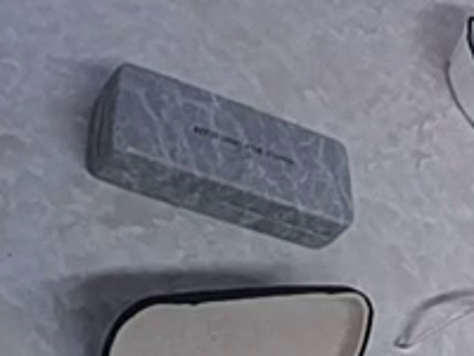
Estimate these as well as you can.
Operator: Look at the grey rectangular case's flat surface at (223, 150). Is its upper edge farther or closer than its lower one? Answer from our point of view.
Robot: farther
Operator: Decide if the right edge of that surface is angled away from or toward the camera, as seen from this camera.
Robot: away
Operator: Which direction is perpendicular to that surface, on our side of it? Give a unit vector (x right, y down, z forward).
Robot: x=0.50, y=-0.51, z=-0.70
